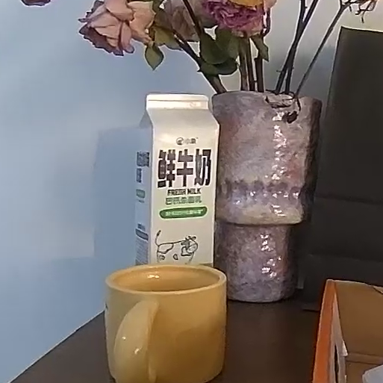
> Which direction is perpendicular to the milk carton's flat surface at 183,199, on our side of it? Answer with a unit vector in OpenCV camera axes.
[0.33, 0.08, -0.94]
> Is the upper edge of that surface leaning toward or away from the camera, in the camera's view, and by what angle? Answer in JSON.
{"direction": "toward", "degrees": 5}
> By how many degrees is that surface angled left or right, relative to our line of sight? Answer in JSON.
{"direction": "right", "degrees": 19}
